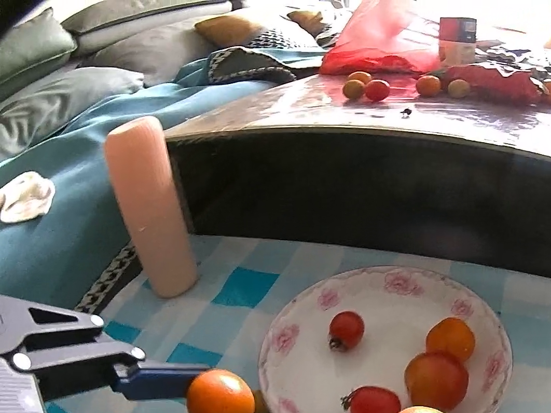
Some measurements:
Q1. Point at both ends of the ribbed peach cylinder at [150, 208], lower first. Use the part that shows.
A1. [180, 293] and [128, 121]

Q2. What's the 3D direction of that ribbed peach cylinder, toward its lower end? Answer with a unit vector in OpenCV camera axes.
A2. (0.15, 0.89, 0.44)

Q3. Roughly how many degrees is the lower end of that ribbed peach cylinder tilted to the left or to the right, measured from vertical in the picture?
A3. to the right by 17°

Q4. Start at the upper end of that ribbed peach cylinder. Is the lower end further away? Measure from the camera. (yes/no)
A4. yes

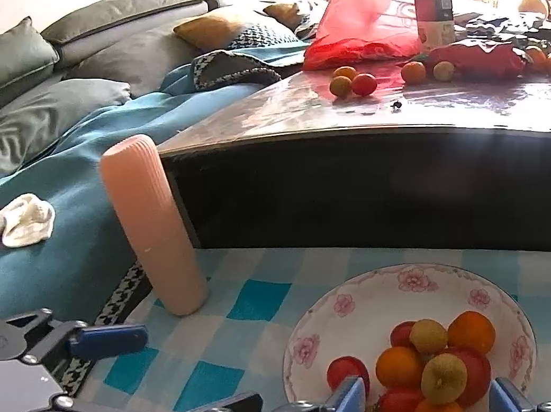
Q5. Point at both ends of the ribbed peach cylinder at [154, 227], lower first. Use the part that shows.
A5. [192, 312] and [124, 139]

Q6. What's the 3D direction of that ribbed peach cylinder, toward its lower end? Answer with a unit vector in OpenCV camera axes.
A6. (0.22, 0.87, 0.43)

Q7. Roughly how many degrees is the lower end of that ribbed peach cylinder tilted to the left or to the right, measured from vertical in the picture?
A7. to the right by 22°

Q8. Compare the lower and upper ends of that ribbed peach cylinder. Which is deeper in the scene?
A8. the lower end

